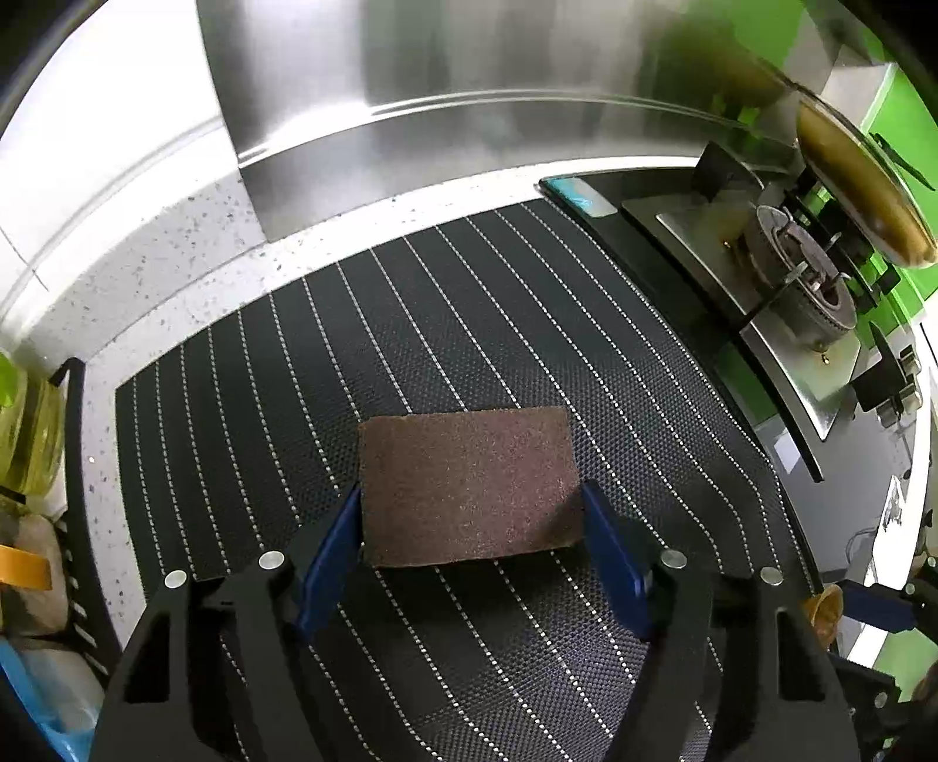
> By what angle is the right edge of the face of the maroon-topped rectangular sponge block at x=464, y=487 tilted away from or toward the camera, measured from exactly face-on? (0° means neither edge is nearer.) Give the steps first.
Normal (right, down, forward): [0.08, -0.41, -0.91]
Result: away from the camera by 4 degrees
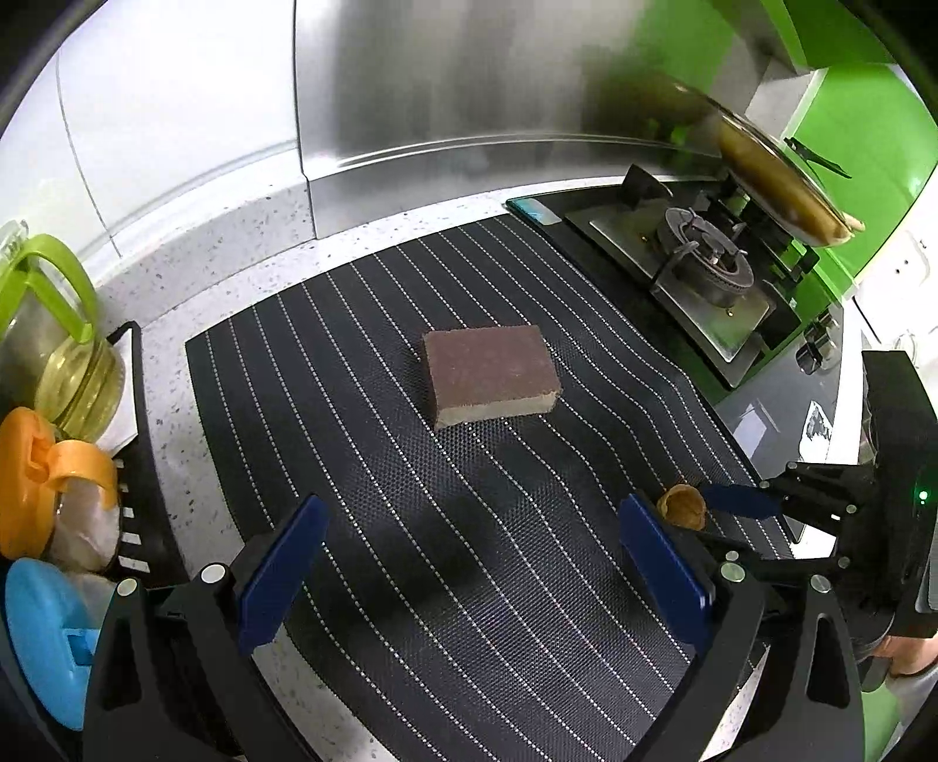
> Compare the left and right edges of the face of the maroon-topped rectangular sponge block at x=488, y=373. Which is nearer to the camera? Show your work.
Normal (right, down, forward): [0.17, -0.46, -0.87]
Result: the left edge
